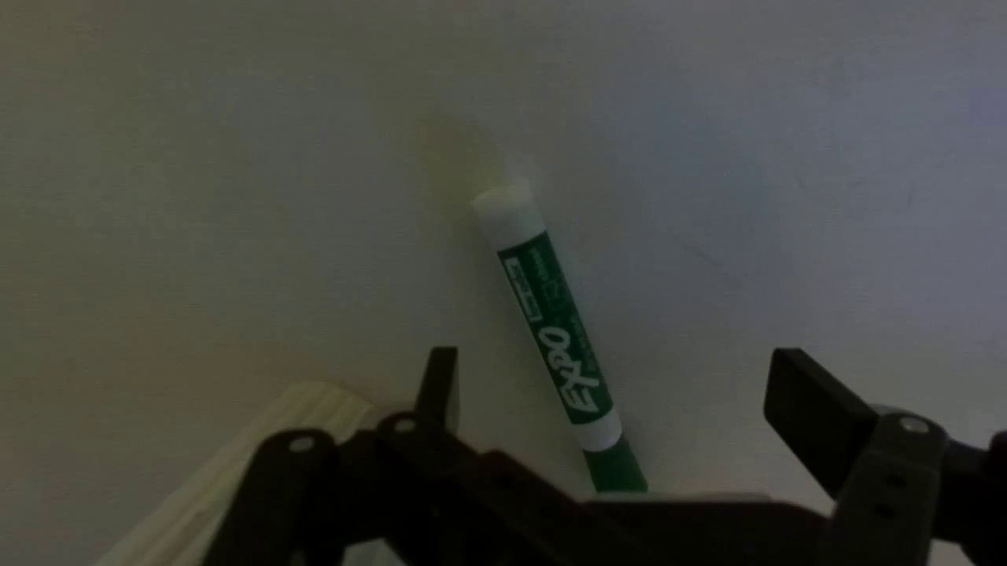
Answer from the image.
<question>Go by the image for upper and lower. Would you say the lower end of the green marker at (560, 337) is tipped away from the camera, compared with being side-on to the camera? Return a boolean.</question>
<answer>True</answer>
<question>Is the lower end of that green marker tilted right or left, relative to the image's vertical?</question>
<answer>Right</answer>
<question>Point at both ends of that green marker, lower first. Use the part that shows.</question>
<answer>(626, 498) and (498, 187)</answer>
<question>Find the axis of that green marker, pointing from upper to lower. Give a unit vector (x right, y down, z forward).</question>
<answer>(0.38, 0.89, 0.24)</answer>
